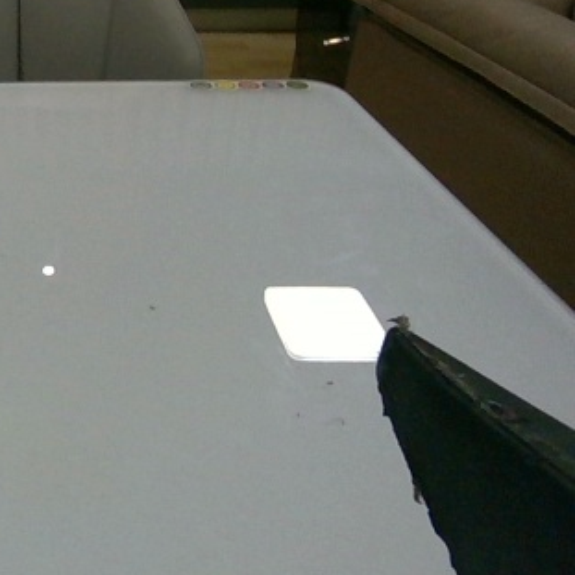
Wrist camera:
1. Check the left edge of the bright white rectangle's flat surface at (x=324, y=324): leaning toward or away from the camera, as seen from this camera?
Toward
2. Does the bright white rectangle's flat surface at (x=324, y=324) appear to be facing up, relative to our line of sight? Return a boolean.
True
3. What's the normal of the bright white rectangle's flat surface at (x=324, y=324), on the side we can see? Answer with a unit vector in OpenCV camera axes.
x=0.21, y=-0.81, z=-0.56
